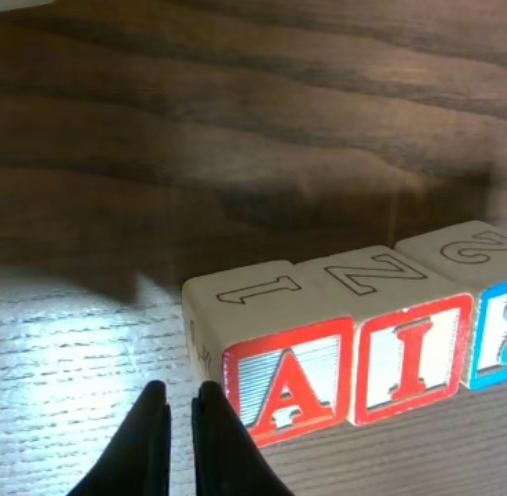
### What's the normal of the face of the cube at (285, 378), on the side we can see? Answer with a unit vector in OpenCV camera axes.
[0.37, 0.32, -0.87]

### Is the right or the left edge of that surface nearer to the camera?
The left edge

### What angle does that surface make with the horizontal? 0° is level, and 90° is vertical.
3°

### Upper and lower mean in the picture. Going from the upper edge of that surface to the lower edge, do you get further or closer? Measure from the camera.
Further

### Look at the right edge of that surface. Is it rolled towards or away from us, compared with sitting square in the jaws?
Away from us

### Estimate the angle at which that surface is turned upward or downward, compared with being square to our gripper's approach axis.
7° upward

